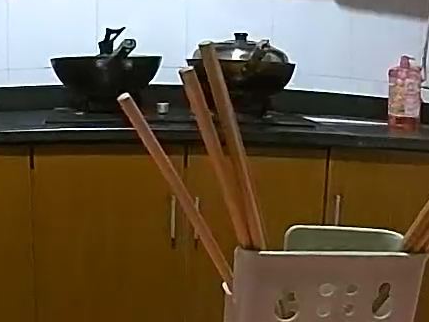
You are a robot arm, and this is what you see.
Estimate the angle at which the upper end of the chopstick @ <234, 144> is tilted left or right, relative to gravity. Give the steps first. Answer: Ends: upper <204, 41>; lower <261, 248>
Axis, lower to upper (right, down, forward): x=-0.26, y=-0.93, z=-0.25
Up: x=0.05, y=-0.99, z=-0.12
Result: left by 18 deg
